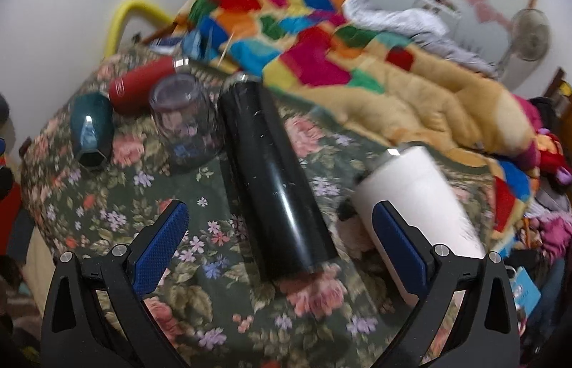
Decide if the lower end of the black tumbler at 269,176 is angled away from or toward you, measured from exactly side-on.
toward me

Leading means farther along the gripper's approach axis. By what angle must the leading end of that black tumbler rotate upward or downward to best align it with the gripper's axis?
turn it downward by 42°

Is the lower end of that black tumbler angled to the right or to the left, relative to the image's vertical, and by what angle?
to the right by 18°

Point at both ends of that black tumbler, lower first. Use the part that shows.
303,277 and 238,73

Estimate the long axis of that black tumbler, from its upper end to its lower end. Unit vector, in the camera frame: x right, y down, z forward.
x=0.31, y=0.88, z=-0.35

